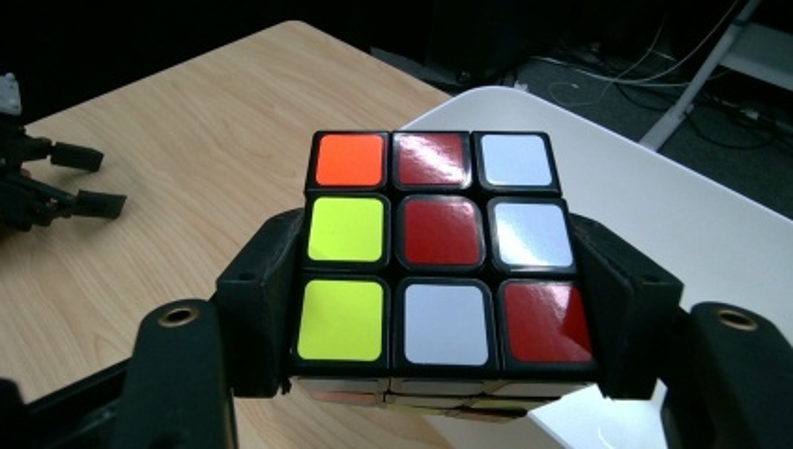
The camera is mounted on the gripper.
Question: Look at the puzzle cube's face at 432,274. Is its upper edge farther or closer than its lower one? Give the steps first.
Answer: Normal (right, down, forward): [0.00, -0.50, -0.87]
Result: farther

